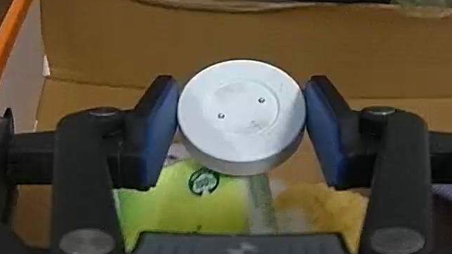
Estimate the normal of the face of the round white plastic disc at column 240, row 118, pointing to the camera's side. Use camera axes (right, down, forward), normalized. [0.00, -0.52, -0.86]
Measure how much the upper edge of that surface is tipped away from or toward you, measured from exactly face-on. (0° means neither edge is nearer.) 32 deg away
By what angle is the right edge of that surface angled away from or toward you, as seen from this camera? 1 deg away
